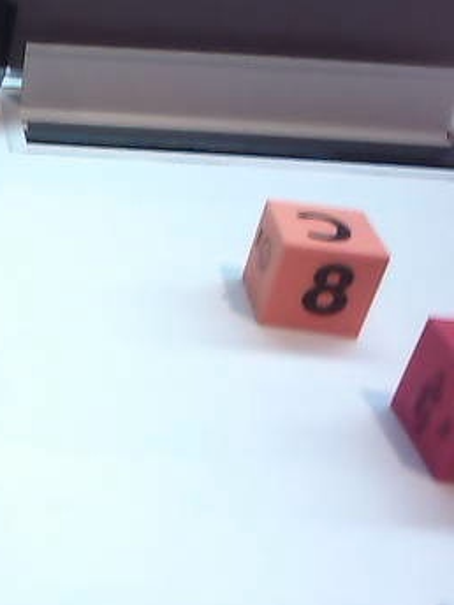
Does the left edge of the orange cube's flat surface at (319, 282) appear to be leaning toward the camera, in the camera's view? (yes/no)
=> Yes
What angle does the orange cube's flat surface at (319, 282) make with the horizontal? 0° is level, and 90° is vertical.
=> 90 deg
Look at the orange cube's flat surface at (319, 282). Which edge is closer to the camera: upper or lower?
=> The upper edge
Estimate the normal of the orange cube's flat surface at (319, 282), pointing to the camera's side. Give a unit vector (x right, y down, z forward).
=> (0.14, 0.53, -0.83)
